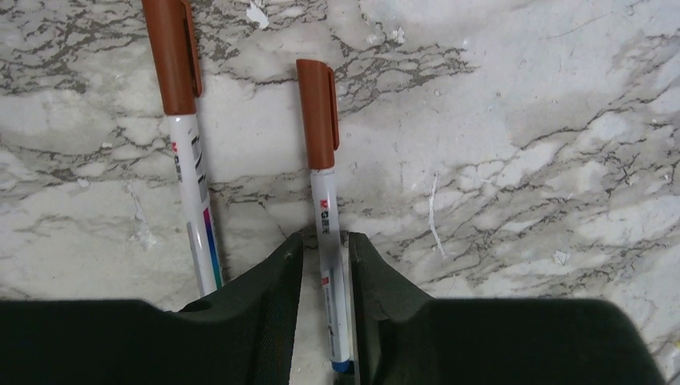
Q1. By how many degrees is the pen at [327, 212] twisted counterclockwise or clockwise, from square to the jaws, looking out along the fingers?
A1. 5° counterclockwise

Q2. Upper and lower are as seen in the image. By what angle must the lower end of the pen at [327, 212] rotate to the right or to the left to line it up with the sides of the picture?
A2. turn it 5° to the left

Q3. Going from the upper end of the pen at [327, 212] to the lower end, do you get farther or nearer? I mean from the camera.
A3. farther

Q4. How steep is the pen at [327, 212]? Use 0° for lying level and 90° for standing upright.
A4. 0°

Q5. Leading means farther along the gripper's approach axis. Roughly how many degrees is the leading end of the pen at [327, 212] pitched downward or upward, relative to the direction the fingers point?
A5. 57° upward

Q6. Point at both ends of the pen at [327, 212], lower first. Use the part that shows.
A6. [341, 372] and [313, 58]

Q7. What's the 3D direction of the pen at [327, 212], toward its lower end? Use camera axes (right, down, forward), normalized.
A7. [0.07, 0.96, 0.28]

